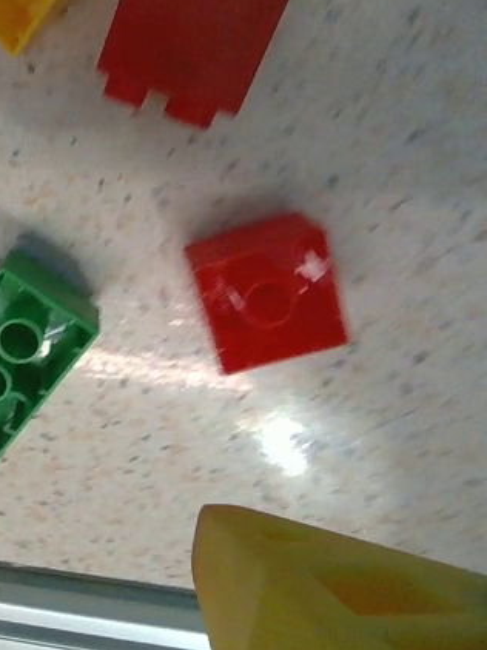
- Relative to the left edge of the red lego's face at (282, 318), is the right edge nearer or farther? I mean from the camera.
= Farther.
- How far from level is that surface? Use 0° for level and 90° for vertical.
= 1 deg.
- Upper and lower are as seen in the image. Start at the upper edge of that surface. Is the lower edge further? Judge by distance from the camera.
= Yes.
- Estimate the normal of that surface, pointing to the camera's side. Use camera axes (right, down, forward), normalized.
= (0.18, 0.36, -0.91)
